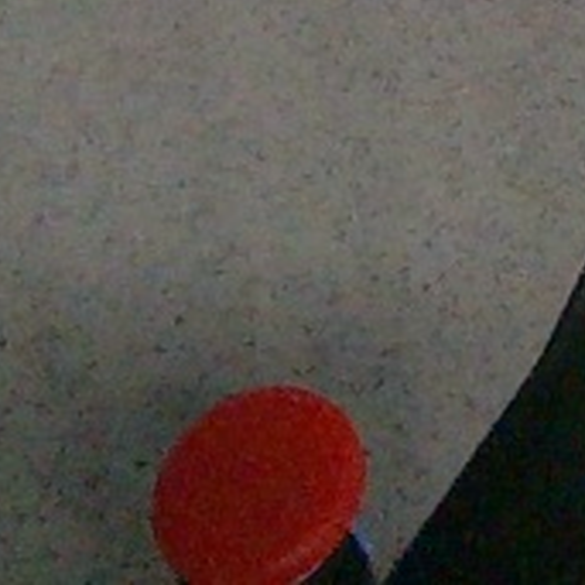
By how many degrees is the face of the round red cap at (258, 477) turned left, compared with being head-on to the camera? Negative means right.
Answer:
15
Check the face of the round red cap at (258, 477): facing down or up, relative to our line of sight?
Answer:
Up
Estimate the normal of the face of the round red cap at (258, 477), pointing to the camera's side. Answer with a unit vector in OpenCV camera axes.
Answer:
[-0.20, -0.59, -0.78]
